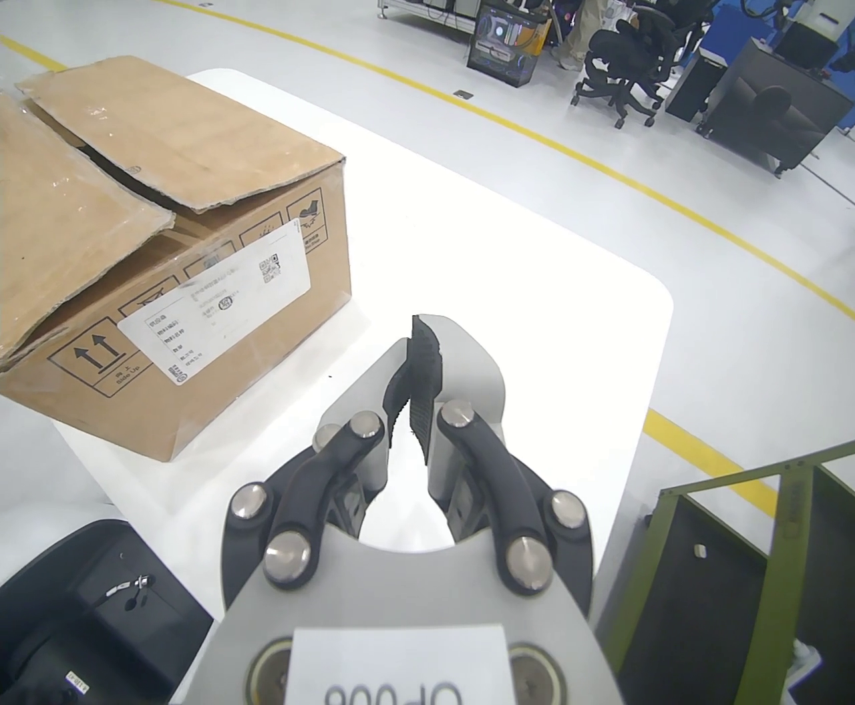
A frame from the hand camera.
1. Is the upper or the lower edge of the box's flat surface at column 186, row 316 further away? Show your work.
Normal (right, down, forward): (0.81, 0.56, -0.19)
Result: the lower edge
